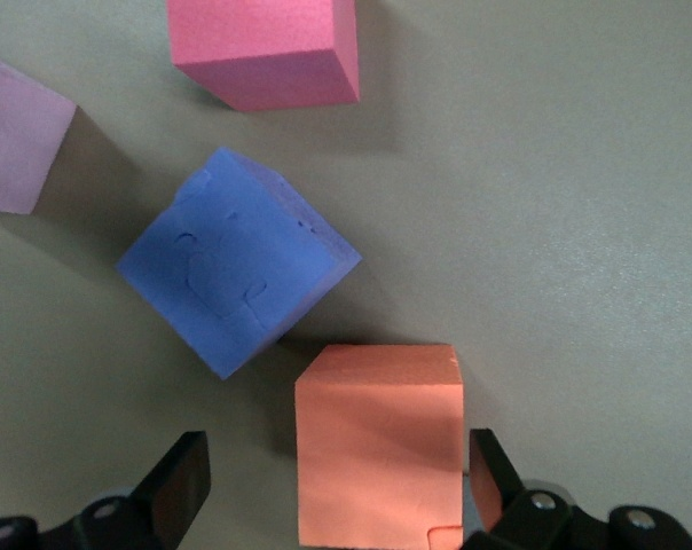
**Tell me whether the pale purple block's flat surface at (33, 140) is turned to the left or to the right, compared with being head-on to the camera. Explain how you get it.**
Normal (right, down, forward): x=0.91, y=0.41, z=-0.07
Result: right

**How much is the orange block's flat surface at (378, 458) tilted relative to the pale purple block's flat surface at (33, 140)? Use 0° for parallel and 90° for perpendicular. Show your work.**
Normal (right, down, forward): x=-0.14, y=0.05, z=-0.99
Other normal: x=0.91, y=0.41, z=-0.07
Result: 88 deg

